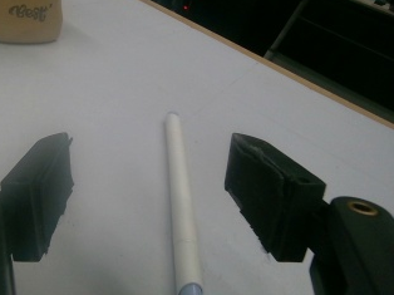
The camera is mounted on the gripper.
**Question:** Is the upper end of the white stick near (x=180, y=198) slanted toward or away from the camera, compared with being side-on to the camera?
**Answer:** away from the camera

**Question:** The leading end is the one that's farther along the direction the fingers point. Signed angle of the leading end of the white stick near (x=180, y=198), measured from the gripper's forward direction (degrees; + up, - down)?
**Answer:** 23

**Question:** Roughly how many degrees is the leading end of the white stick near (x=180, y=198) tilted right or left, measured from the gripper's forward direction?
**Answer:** right by 4°

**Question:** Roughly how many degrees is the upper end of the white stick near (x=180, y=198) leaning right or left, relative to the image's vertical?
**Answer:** left by 6°

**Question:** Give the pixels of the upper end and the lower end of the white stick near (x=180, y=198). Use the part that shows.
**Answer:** (x=171, y=113) and (x=190, y=294)

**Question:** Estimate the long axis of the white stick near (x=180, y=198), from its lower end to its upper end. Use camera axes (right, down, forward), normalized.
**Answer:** (-0.13, -0.67, 0.74)

